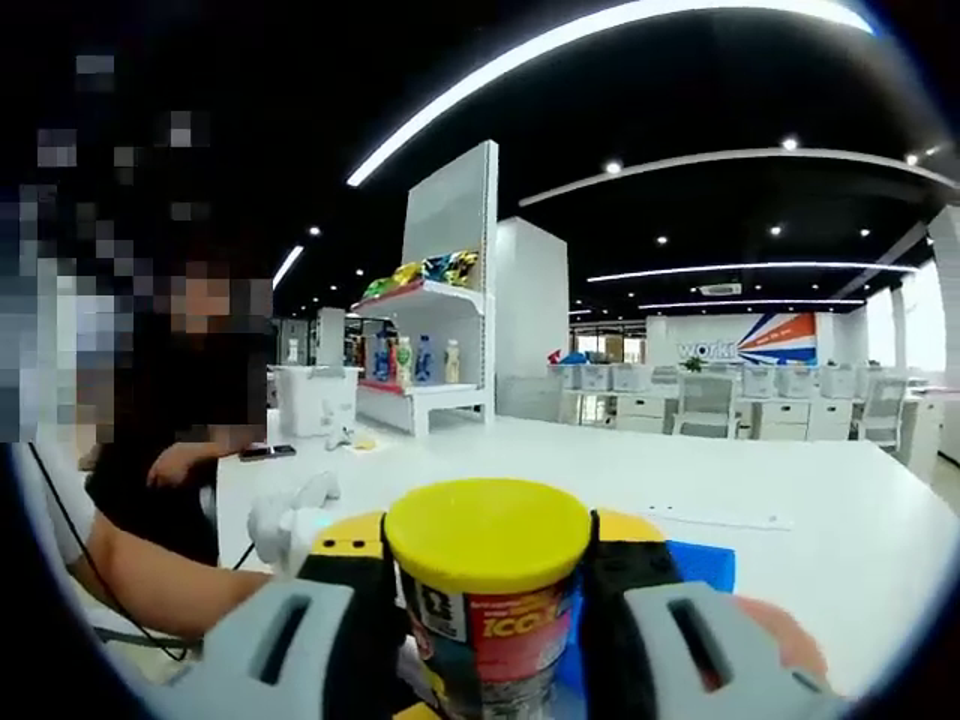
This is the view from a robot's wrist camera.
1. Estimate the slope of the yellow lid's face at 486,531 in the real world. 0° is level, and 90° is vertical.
6°
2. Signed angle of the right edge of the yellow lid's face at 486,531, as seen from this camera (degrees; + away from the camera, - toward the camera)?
1
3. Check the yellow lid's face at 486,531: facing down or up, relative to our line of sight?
up
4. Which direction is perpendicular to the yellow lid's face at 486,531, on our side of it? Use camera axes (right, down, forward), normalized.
[0.02, -0.99, -0.10]
